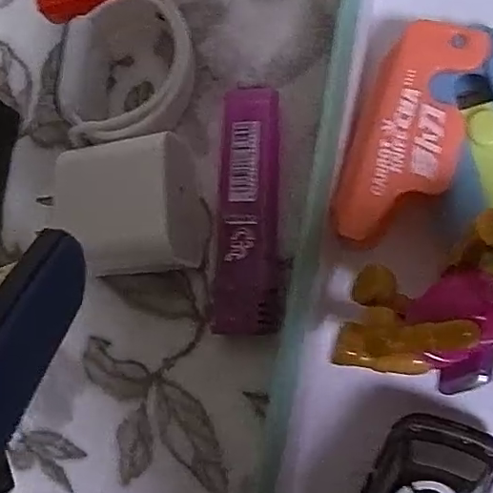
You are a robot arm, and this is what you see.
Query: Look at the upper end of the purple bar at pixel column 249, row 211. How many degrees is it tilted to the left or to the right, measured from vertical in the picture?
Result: 1 degree to the right
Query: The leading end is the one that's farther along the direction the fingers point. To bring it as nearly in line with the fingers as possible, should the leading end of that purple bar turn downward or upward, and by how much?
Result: turn it 50 degrees downward
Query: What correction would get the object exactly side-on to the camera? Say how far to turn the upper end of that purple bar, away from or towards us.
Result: turn it 12 degrees towards us
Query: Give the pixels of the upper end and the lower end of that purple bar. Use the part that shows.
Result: column 251, row 85 and column 248, row 337
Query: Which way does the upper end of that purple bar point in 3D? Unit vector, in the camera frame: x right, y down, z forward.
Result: x=0.01, y=-0.99, z=0.14
